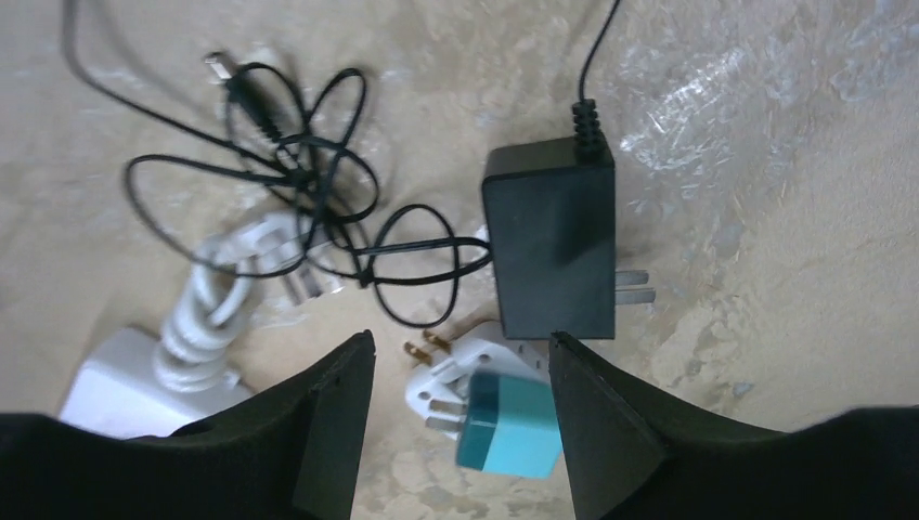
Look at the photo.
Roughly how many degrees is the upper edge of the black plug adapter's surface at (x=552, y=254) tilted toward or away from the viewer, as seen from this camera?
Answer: 32° toward the viewer
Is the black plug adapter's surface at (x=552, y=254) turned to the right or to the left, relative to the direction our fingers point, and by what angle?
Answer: 8° to the left
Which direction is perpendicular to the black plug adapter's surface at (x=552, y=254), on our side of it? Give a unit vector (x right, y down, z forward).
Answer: [-0.14, 0.53, -0.83]
